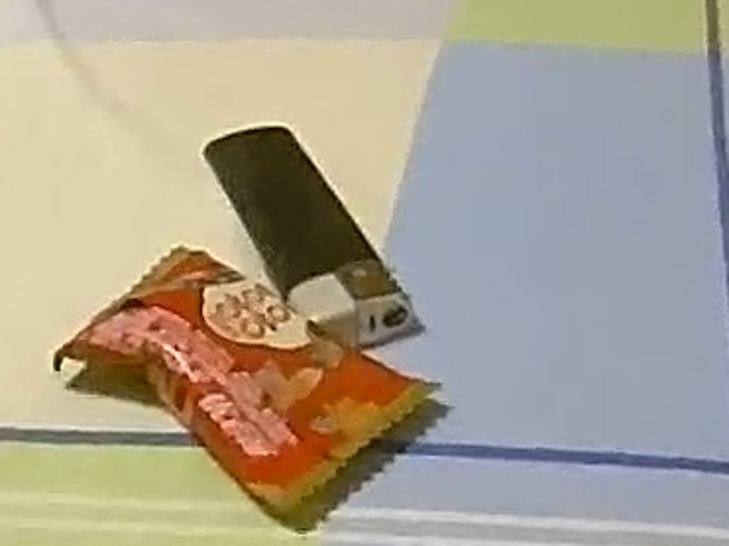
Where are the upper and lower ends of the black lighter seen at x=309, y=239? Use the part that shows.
x=229, y=127 and x=388, y=352

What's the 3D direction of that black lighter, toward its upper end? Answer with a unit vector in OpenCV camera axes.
x=-0.36, y=-0.50, z=0.79

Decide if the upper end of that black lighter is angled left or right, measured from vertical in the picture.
Left.

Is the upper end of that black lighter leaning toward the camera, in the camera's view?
No.

